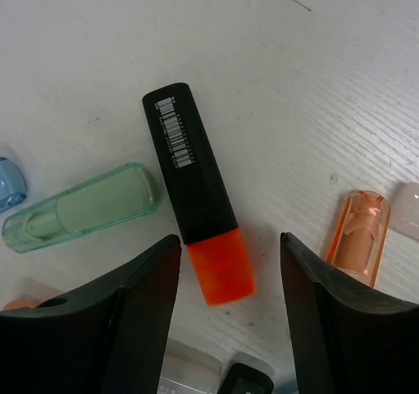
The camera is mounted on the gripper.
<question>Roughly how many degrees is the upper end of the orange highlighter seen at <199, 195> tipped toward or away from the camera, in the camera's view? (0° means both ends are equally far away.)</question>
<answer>2 degrees away</answer>
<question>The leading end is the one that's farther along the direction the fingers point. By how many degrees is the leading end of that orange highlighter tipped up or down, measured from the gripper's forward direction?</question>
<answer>42 degrees up</answer>
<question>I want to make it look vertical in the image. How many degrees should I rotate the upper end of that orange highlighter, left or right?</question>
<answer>Turn it 19 degrees right</answer>
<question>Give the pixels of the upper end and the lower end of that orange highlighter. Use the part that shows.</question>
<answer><162, 87> and <234, 300></answer>
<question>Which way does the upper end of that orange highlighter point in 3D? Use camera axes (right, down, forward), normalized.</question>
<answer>[-0.32, -0.95, 0.01]</answer>
